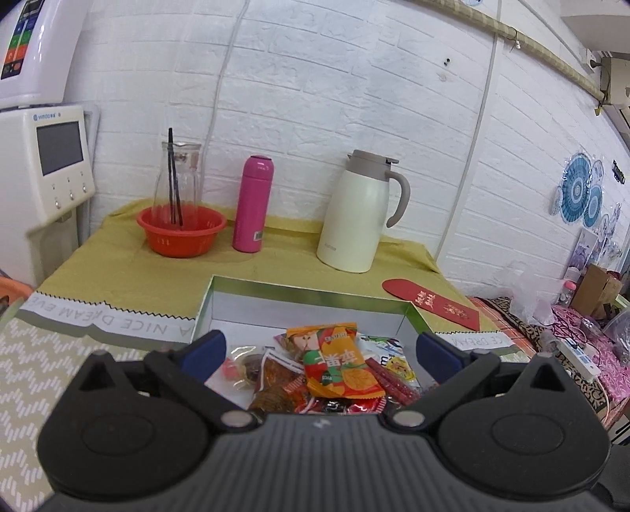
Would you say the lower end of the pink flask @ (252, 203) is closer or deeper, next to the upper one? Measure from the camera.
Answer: Deeper.
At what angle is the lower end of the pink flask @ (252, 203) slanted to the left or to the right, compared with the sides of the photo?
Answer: 8° to the left.
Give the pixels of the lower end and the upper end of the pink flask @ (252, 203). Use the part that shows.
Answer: (246, 252) and (260, 155)
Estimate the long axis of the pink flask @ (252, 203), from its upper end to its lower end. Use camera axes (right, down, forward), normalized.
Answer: [-0.19, 0.92, 0.35]
